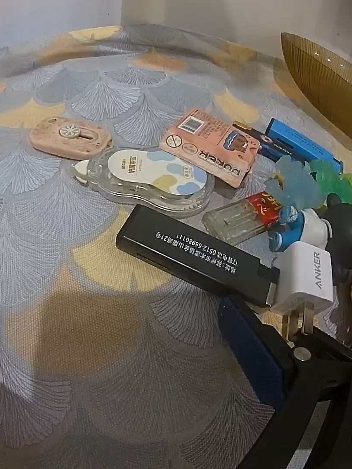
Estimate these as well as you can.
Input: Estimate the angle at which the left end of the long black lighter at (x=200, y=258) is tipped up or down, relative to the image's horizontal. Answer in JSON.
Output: {"direction": "up", "degrees": 24}
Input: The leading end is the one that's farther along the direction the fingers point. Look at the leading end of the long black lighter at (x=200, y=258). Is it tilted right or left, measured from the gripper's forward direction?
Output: Left.
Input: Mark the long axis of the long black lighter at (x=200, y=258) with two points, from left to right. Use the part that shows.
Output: (x=122, y=223) and (x=277, y=293)
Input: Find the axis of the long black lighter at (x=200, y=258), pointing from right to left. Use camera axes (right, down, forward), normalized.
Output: x=-0.91, y=-0.40, z=0.01
